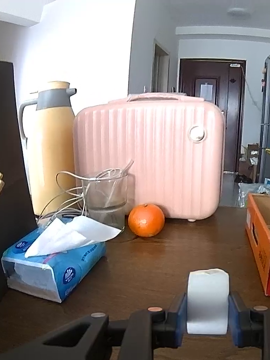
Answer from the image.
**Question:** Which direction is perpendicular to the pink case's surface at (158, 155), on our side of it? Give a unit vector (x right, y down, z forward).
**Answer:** x=-0.30, y=0.23, z=-0.93

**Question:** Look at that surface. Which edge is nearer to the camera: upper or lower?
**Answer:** upper

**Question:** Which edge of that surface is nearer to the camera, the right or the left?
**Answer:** right

